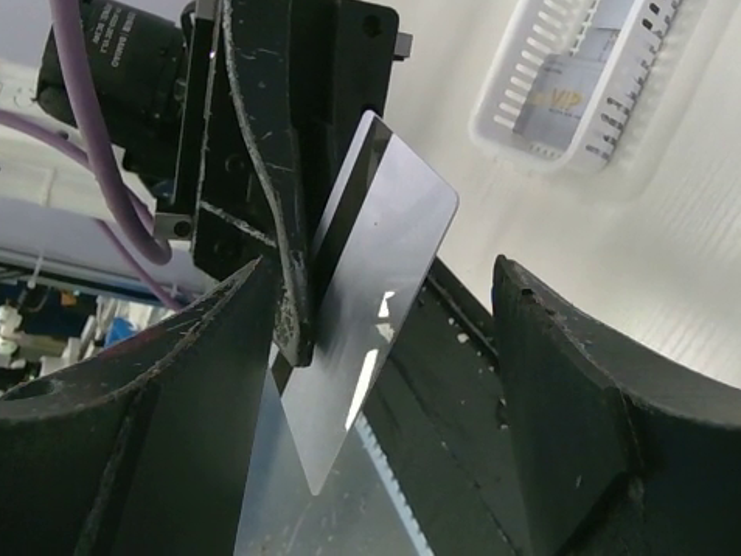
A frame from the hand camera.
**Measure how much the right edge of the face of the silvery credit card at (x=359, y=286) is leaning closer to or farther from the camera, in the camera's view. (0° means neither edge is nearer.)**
59 deg closer.

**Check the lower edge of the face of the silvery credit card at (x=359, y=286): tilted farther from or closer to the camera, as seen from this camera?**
Closer.

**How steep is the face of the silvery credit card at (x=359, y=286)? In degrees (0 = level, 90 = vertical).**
6 deg.

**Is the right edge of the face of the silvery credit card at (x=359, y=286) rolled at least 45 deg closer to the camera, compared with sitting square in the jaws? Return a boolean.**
True

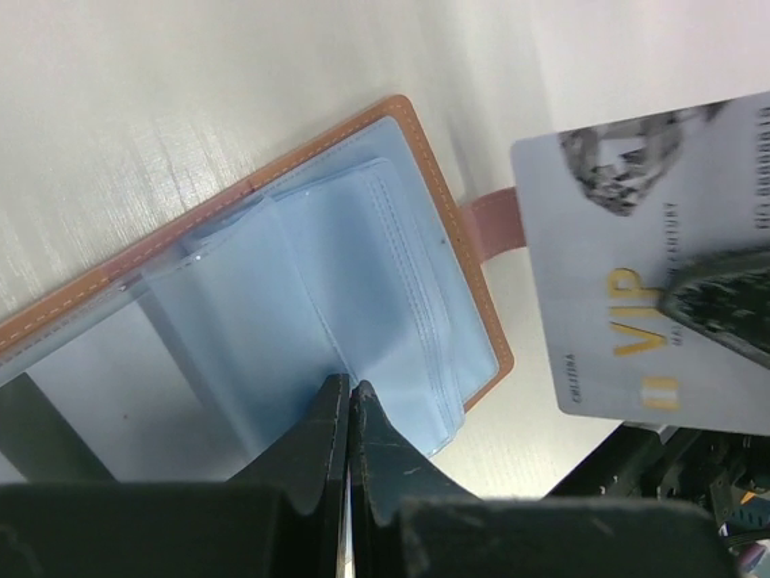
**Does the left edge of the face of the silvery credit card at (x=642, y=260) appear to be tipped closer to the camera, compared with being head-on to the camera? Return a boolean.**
False

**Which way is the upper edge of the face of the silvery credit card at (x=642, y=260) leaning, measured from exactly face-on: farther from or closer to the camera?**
Closer.

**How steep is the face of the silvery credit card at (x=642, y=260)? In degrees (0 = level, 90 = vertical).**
72 deg.

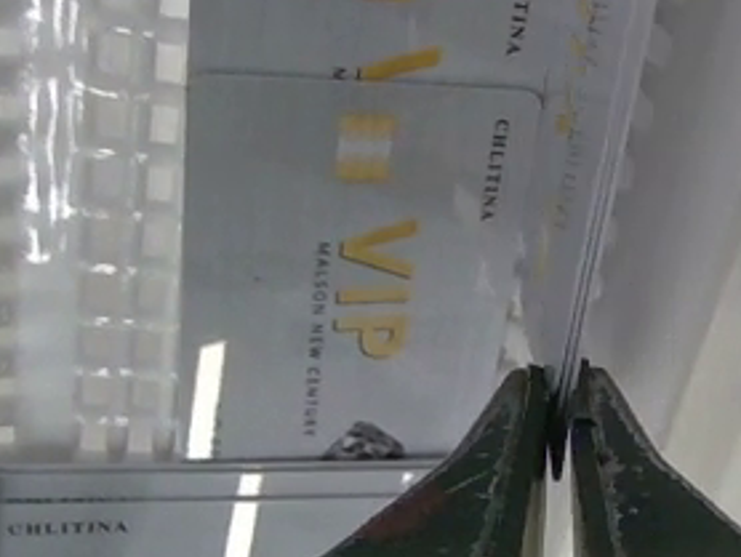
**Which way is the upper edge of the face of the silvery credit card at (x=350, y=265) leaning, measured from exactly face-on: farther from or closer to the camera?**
Closer.

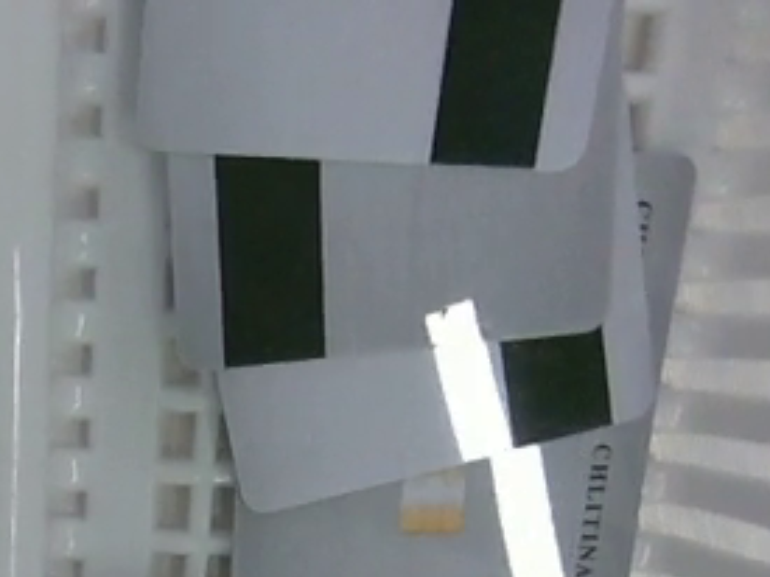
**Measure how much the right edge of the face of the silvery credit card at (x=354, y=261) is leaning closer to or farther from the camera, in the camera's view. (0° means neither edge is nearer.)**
17 deg farther.

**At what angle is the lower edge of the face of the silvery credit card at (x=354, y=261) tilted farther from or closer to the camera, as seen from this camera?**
1 deg farther.

